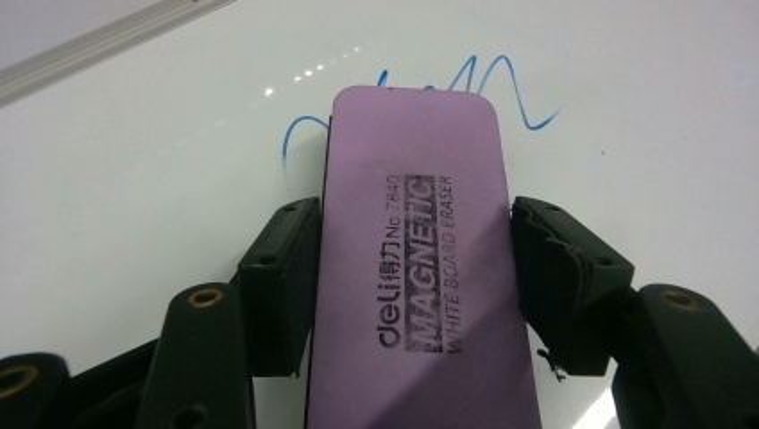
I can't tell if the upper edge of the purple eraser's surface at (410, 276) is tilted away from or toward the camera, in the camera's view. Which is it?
away
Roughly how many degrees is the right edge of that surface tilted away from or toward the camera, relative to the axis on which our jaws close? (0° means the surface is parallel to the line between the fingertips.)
away by 2 degrees
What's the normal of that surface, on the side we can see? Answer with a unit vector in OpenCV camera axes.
(0.04, -0.43, -0.90)
